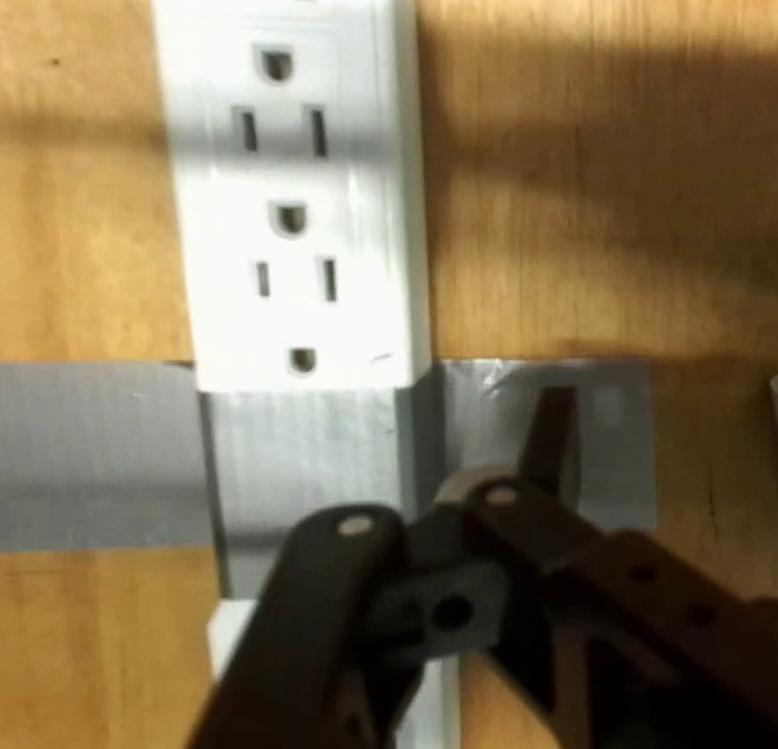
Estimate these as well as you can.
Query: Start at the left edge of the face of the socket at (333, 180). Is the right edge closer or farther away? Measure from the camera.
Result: closer
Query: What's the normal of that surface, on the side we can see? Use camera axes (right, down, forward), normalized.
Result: [-0.20, 0.20, -0.96]
